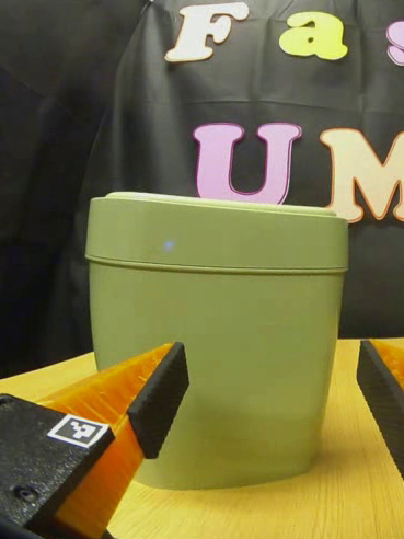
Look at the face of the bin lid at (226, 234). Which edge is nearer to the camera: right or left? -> Left.
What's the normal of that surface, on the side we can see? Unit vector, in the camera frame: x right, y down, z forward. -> [0.16, 0.16, -0.97]
